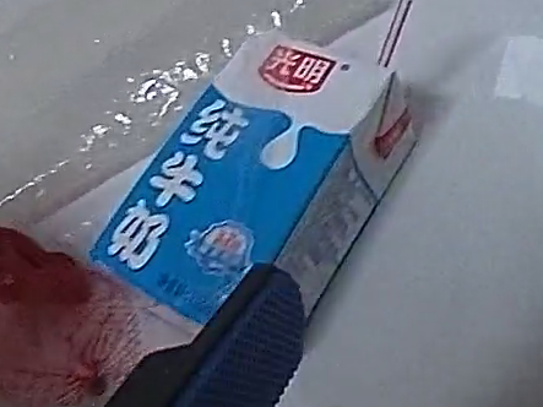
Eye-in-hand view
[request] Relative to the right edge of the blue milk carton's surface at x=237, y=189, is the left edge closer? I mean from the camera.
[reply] no
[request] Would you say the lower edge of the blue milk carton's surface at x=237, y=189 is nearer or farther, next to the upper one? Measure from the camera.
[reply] nearer
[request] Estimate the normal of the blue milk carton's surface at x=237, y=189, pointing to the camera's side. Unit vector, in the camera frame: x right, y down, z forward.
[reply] (-0.31, -0.53, -0.79)
